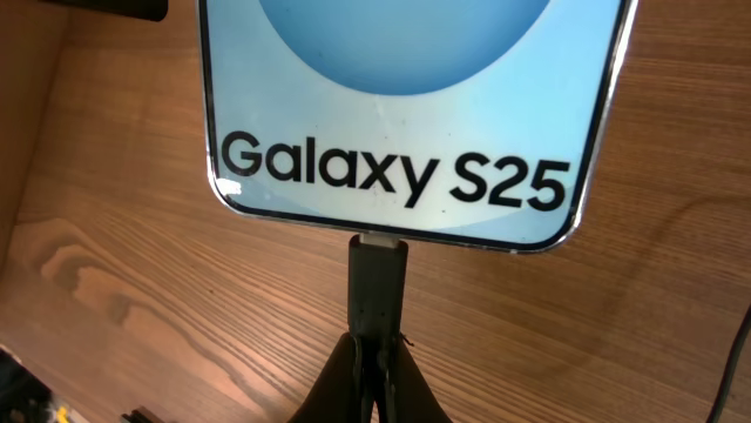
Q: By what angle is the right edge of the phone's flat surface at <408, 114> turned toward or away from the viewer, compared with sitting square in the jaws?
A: 10 degrees toward the viewer
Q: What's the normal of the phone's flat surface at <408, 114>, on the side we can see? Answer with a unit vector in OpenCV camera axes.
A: (-0.18, 0.26, -0.95)
